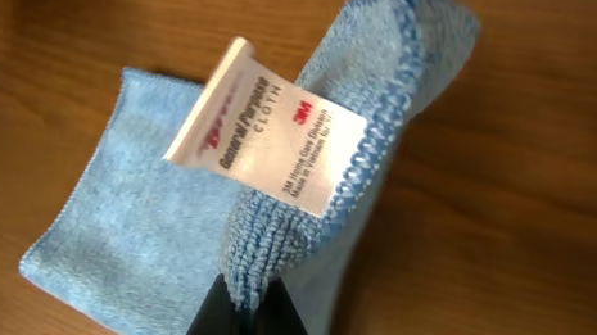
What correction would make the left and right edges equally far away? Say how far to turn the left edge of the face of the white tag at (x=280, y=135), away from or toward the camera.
turn it 5° away from the camera

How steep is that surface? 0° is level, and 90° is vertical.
24°

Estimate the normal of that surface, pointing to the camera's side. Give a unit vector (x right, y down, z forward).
(0.13, 0.03, -0.99)

